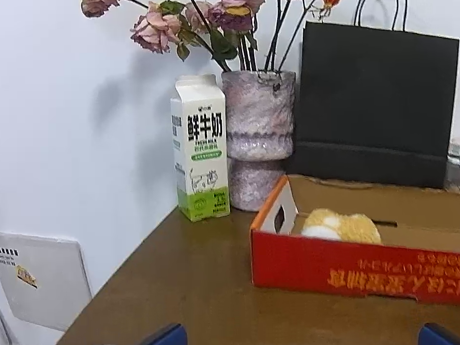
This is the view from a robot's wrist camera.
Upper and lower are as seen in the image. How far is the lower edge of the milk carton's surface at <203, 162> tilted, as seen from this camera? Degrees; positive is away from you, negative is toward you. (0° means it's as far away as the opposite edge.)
12
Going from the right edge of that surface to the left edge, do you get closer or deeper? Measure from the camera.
closer
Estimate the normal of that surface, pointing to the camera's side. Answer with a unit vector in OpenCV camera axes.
[0.40, 0.22, -0.89]
